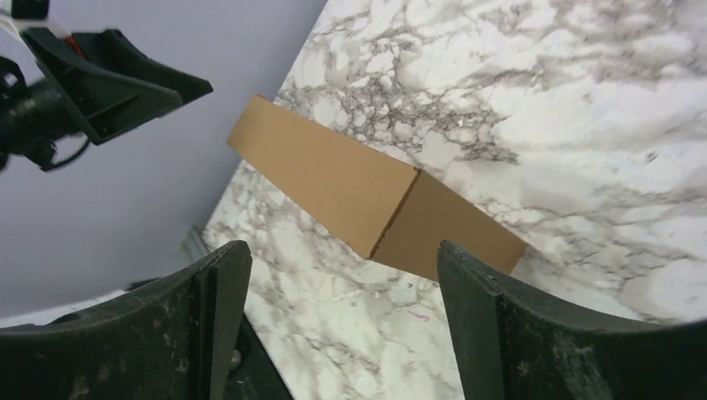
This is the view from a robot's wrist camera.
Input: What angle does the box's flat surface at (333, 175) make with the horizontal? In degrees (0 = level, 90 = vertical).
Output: 1 degree.
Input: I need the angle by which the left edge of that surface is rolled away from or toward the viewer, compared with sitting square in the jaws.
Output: Away from the viewer by 39 degrees.
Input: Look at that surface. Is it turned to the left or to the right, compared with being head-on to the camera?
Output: To the left.
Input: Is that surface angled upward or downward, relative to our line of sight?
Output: Upward.
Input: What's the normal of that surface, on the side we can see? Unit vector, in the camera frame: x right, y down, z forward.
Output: x=-0.65, y=-0.33, z=-0.69
